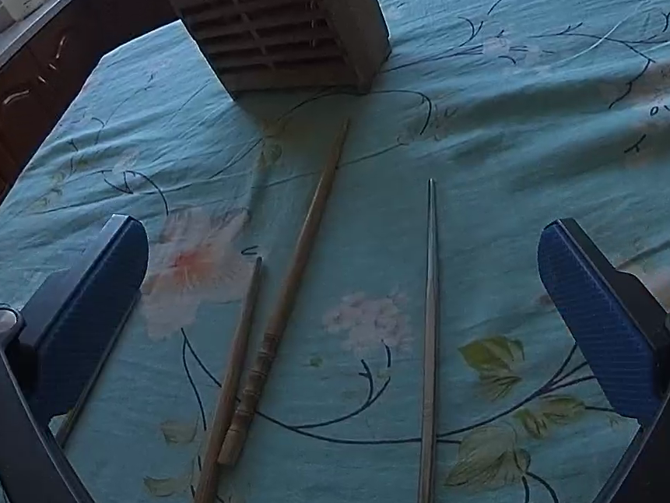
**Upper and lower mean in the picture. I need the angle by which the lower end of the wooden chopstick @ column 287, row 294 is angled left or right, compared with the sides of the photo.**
19 degrees left

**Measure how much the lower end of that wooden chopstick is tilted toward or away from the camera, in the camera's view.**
28 degrees toward

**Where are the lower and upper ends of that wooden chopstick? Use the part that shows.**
column 226, row 465 and column 347, row 118

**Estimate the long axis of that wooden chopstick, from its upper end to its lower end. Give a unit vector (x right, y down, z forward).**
[-0.24, 0.83, -0.51]

